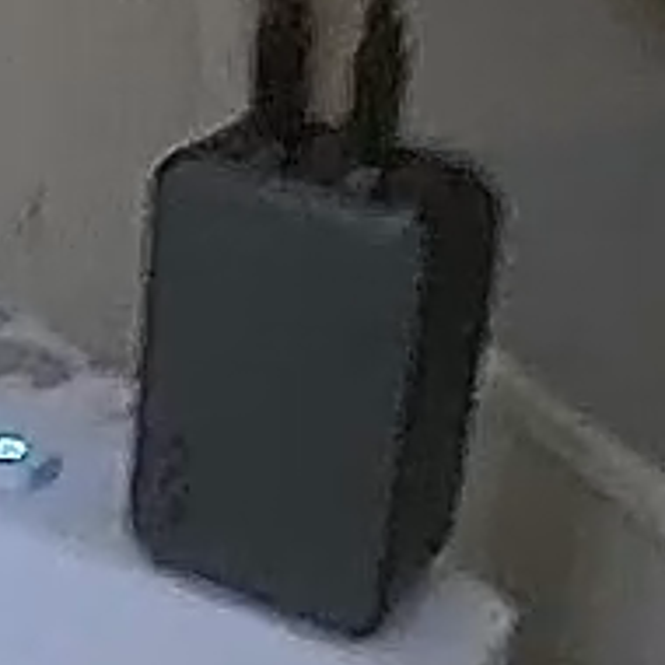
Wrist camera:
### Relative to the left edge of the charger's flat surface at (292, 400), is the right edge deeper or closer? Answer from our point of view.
closer

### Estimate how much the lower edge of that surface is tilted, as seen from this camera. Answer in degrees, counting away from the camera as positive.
22

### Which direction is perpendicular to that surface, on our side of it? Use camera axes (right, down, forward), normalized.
(-0.24, 0.33, -0.91)

